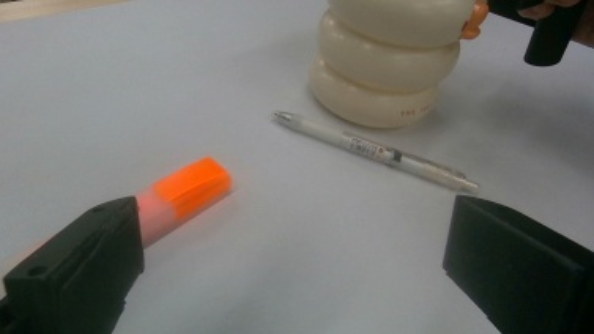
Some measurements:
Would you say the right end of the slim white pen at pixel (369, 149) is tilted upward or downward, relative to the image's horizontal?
Downward.

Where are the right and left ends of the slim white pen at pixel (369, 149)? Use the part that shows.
(479, 187) and (273, 116)

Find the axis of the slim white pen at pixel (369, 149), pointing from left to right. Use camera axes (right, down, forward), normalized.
x=0.93, y=0.35, z=-0.11

